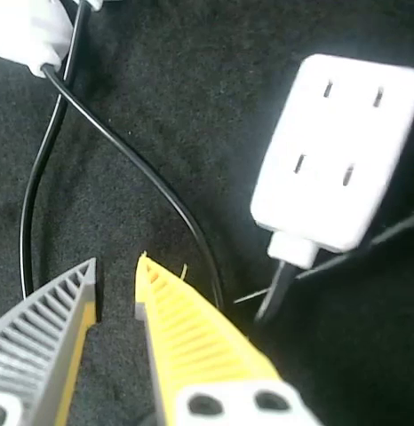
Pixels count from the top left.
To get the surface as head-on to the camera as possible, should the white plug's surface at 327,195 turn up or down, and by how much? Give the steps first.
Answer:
Normal (right, down, forward): x=-0.19, y=-0.04, z=-0.98
Result: Turn it down by 4°
